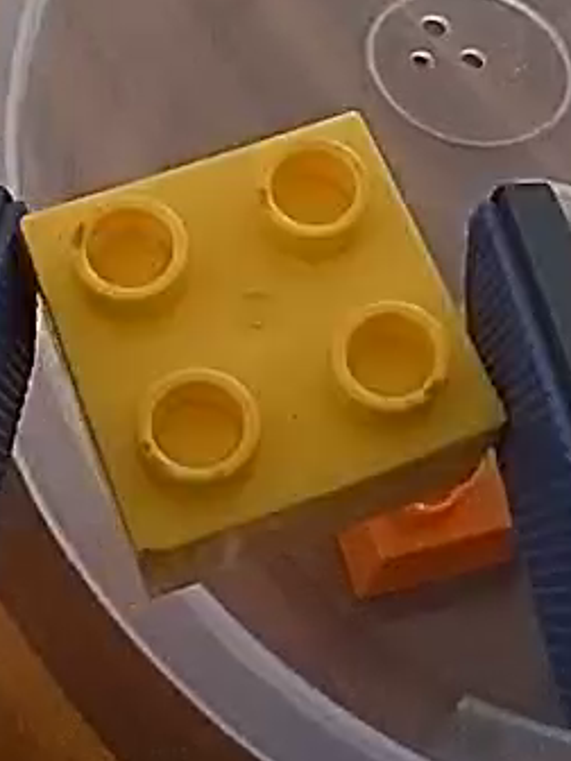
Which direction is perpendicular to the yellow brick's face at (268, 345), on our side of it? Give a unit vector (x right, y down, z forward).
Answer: x=-0.04, y=-0.35, z=-0.94
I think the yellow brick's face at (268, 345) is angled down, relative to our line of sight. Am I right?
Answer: Nope.
